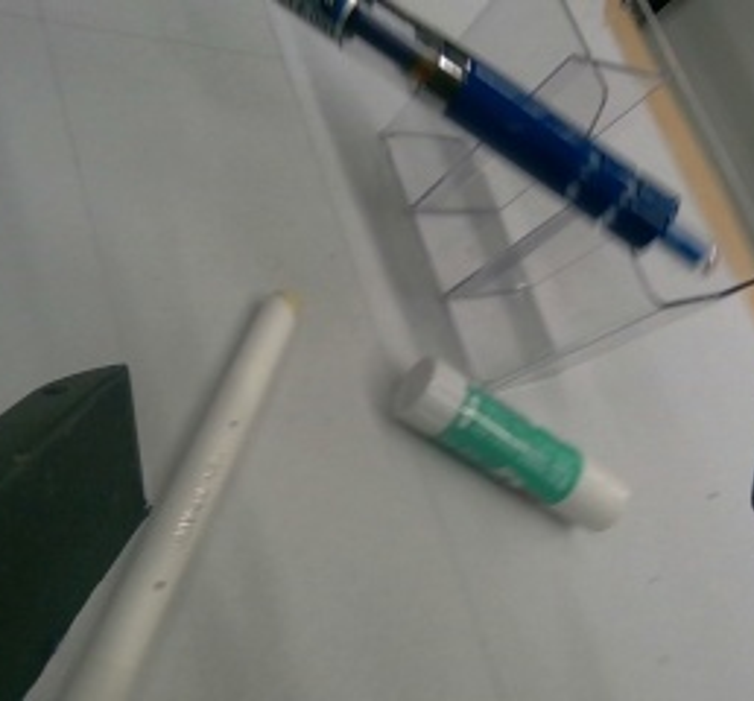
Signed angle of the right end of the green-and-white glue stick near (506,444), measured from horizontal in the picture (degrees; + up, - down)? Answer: -31
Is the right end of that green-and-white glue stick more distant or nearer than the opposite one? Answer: more distant
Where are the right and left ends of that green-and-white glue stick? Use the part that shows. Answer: (619,513) and (401,380)
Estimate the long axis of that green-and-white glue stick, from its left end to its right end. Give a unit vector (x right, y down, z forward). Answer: x=0.82, y=0.51, z=0.28
